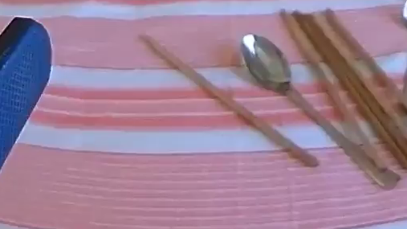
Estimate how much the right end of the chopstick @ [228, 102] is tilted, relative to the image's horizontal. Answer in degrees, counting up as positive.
-36
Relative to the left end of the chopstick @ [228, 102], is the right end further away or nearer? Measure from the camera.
nearer
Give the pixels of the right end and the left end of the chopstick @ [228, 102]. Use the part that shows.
[318, 164] and [141, 34]
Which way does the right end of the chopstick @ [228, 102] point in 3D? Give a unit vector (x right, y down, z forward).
(0.64, 0.53, -0.55)
